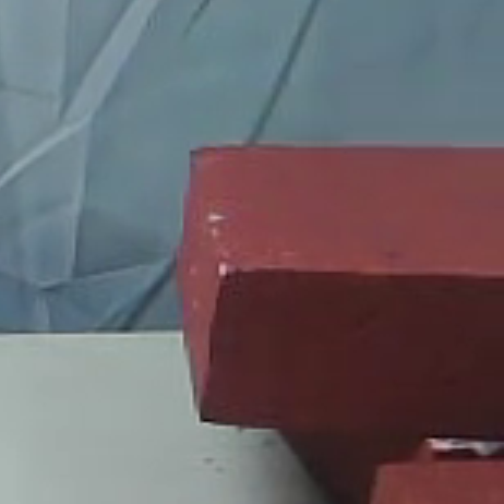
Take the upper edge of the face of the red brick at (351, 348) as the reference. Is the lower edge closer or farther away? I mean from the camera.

Farther away

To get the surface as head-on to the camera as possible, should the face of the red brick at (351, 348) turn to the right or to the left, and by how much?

Turn it 13 degrees left

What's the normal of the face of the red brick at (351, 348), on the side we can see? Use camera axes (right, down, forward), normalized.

x=0.16, y=0.34, z=-0.92

